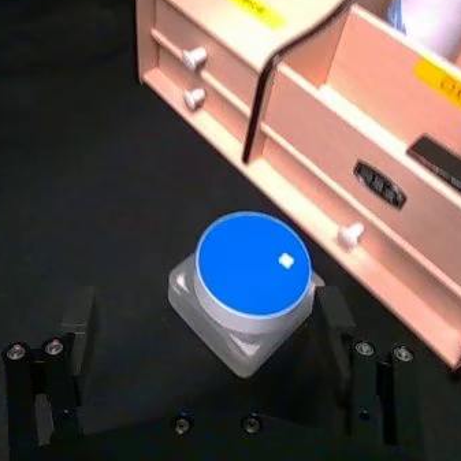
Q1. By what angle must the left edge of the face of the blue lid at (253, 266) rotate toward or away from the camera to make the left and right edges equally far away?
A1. turn it 8° away from the camera

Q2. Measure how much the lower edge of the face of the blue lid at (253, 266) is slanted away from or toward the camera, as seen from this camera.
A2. 28° toward

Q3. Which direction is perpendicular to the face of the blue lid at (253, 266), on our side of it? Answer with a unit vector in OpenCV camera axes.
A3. (0.09, -0.52, -0.85)

